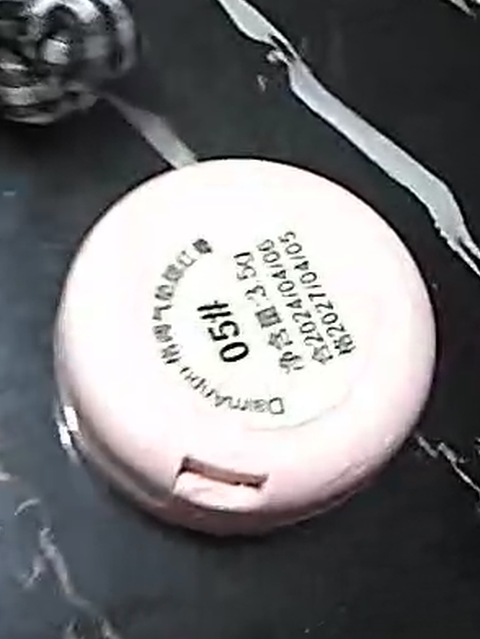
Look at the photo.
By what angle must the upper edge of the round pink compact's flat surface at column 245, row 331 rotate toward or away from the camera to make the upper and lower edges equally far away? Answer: Turn it toward the camera by 20 deg
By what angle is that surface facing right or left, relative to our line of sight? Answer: Right by 10 deg
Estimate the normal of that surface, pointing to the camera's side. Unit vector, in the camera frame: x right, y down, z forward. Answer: x=0.16, y=-0.34, z=-0.93
